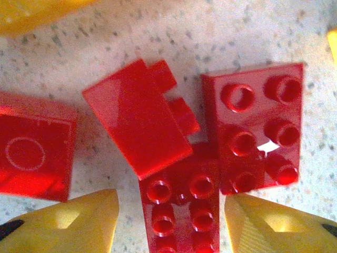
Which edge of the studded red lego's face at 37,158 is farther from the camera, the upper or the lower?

lower

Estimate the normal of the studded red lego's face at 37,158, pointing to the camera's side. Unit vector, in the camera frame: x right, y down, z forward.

(0.03, 0.29, -0.96)

